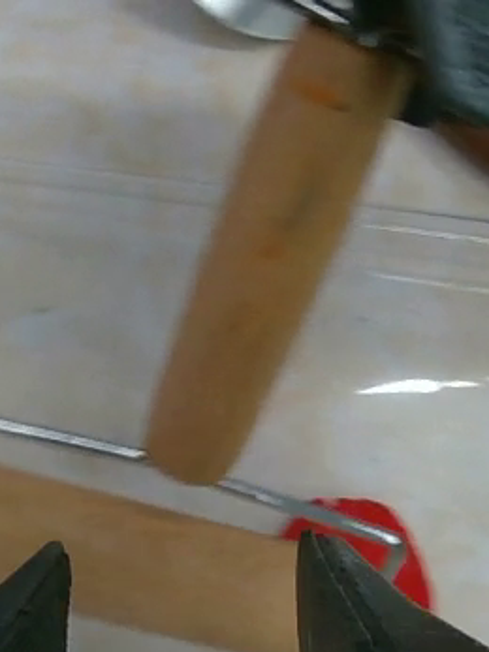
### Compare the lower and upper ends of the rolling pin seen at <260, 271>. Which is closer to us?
upper

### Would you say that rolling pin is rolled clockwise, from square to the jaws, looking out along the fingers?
yes

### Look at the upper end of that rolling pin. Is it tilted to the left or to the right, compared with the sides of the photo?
right

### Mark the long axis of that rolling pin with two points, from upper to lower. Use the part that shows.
<356, 39> and <174, 478>

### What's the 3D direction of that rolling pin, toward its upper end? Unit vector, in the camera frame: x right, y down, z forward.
x=0.35, y=-0.84, z=-0.42

